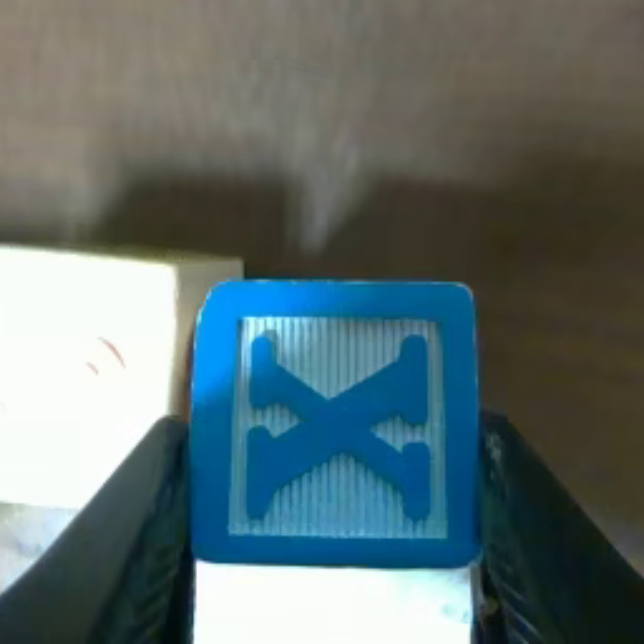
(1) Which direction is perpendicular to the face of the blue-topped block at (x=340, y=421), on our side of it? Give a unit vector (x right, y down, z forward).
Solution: [-0.01, -0.17, -0.98]
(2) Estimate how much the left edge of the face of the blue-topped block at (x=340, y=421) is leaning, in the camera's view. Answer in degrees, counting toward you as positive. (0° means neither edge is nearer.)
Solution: 1
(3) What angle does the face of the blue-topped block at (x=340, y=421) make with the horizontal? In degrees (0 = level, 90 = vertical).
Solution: 19°
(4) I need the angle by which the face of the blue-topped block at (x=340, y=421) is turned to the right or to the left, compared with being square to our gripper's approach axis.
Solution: 0°
